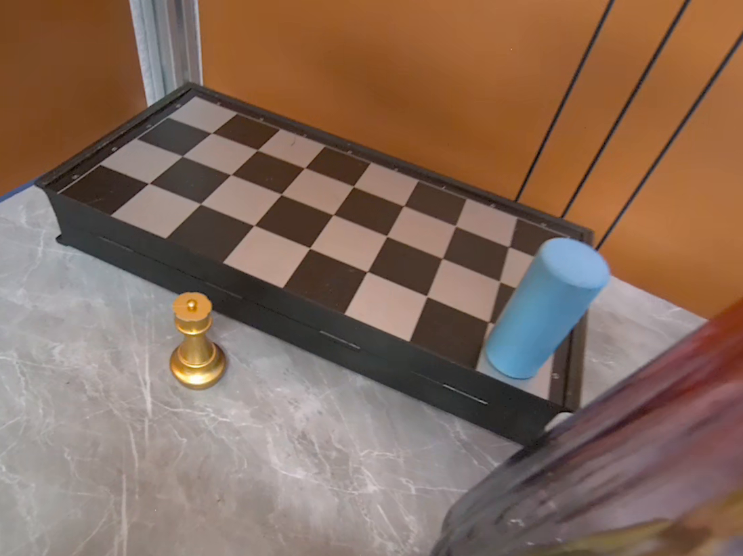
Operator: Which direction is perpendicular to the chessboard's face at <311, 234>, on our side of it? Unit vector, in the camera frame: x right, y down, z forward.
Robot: (0.19, -0.75, -0.63)
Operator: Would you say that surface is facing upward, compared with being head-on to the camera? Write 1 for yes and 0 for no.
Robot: 1
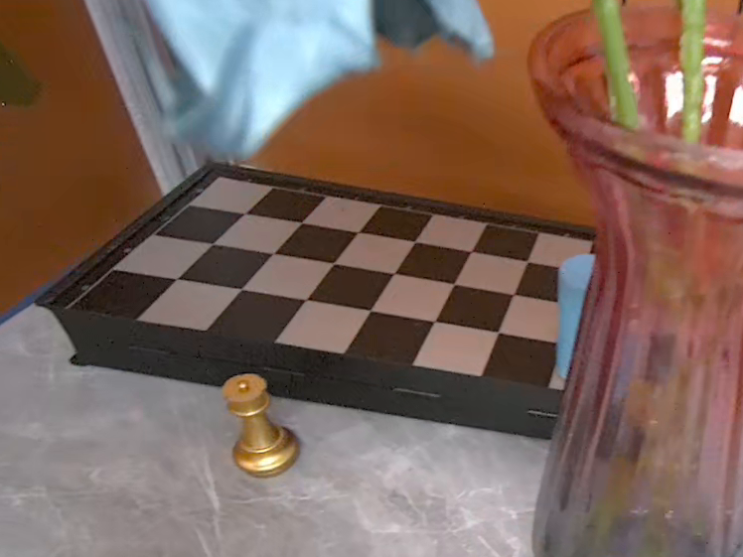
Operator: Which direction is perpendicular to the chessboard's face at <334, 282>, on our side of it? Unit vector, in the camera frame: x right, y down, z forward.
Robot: (-0.14, -0.83, -0.54)
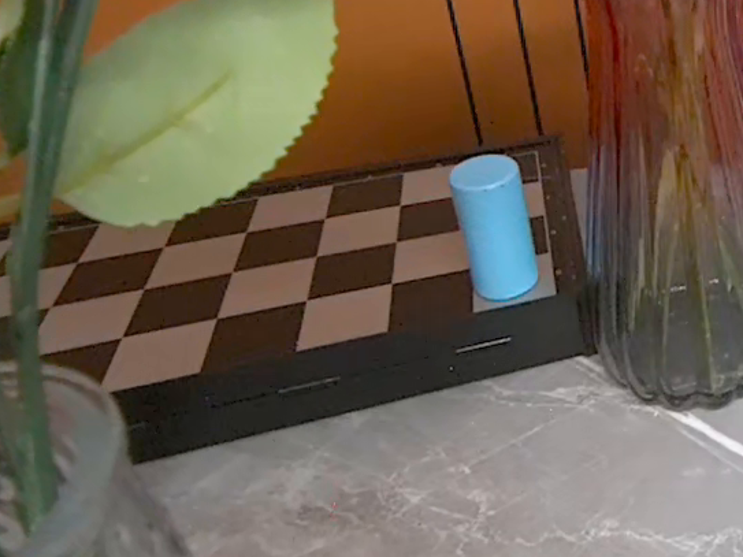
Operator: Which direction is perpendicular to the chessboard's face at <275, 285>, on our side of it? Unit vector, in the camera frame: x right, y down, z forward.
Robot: (-0.26, -0.81, -0.53)
